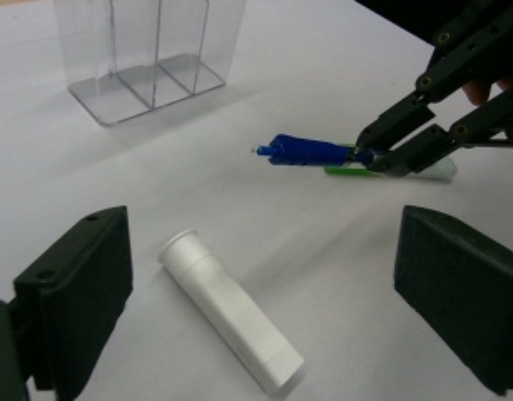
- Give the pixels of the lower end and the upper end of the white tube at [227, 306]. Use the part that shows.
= [288, 378] and [171, 240]
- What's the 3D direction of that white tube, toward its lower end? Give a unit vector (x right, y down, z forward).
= [0.68, 0.67, -0.29]
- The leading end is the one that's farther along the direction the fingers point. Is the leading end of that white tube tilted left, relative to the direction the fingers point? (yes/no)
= Yes
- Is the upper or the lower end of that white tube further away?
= The upper end
